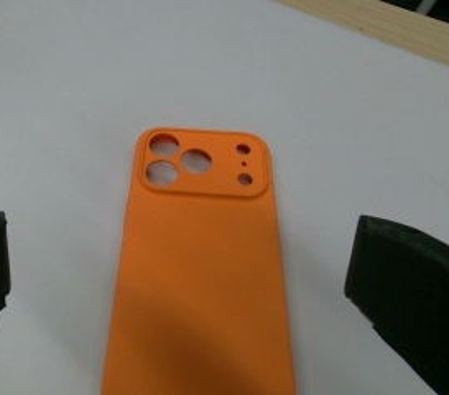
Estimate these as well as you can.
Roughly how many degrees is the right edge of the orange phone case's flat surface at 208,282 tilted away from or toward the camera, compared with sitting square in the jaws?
3 degrees toward
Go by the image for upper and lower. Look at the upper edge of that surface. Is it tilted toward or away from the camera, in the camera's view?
away
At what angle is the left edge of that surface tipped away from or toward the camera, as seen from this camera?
8 degrees toward
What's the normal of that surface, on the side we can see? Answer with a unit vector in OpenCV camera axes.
[0.16, -0.51, -0.84]
